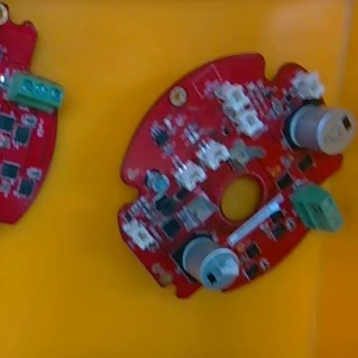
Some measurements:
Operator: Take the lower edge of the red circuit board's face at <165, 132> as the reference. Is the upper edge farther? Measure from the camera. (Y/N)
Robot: N
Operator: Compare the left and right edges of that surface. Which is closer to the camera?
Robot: left
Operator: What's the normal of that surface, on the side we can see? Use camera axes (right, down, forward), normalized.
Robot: x=0.48, y=0.22, z=-0.85
